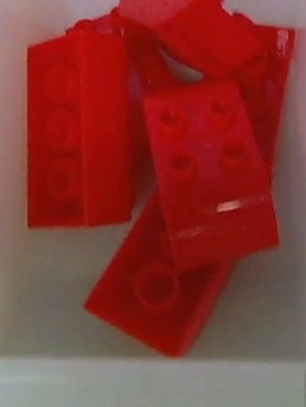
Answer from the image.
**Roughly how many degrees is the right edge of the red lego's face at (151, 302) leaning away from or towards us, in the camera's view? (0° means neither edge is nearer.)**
Towards us by 3 degrees.

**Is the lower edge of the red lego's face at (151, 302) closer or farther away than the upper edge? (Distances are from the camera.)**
Closer.

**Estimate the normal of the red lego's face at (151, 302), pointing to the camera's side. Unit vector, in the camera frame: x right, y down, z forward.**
[-0.05, -0.46, -0.89]

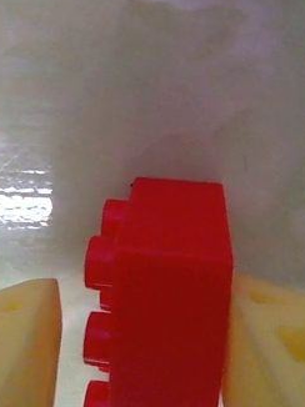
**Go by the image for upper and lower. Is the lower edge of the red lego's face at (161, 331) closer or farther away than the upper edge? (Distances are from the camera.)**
Farther away.

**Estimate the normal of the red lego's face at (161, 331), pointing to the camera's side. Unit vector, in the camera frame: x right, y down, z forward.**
[-0.07, 0.41, -0.91]

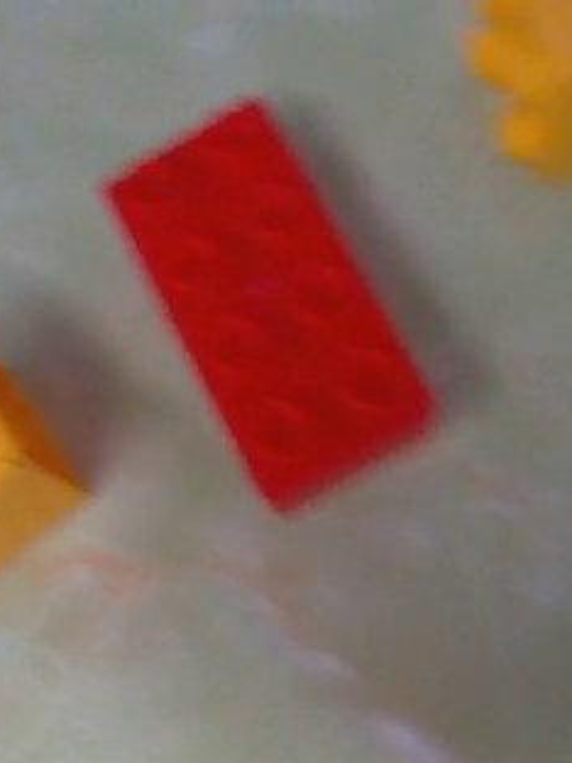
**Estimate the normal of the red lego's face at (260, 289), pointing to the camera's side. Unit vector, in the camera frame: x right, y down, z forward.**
[-0.14, -0.29, -0.95]

